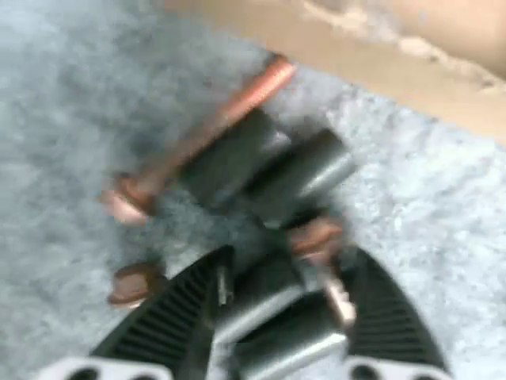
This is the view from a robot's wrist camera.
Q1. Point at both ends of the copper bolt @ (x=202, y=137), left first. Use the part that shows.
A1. (x=112, y=215) and (x=290, y=61)

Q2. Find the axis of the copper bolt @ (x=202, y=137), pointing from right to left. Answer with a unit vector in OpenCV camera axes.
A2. [-0.76, 0.64, 0.08]

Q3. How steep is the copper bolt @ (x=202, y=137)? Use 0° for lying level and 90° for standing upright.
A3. 3 degrees

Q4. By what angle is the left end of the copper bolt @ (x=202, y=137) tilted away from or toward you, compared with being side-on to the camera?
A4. Away by 6 degrees

